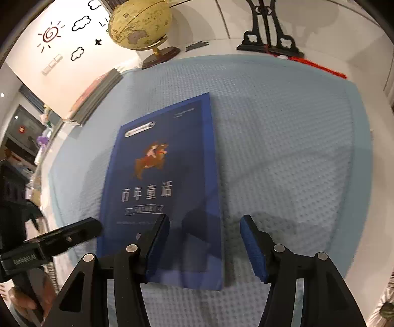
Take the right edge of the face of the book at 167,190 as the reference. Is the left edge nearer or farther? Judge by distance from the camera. Farther.
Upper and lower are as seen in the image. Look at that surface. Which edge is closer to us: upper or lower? The lower edge.
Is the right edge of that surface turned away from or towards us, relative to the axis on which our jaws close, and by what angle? Towards us by 19°.
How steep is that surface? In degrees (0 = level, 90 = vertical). 1°.
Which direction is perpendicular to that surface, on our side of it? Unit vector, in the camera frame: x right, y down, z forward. (-0.35, -0.48, -0.81)
